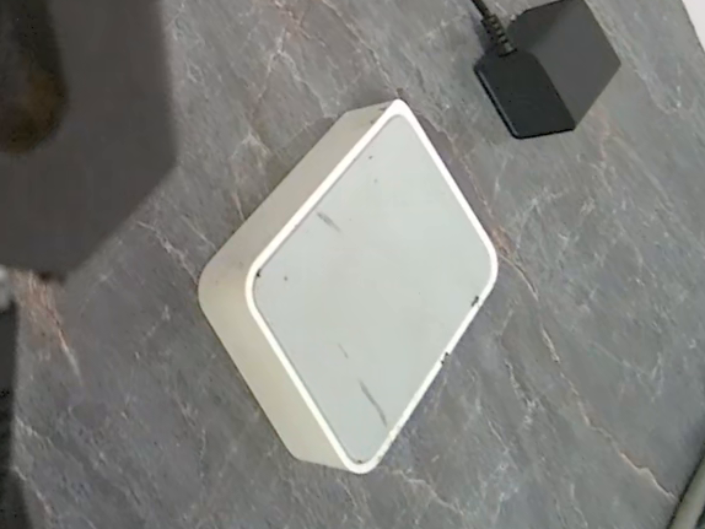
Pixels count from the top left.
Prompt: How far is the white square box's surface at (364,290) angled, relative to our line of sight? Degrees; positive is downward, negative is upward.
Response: -5

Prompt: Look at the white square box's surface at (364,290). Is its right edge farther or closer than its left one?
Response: Farther.

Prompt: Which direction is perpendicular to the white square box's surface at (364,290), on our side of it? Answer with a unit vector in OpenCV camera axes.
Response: [0.75, -0.08, -0.66]

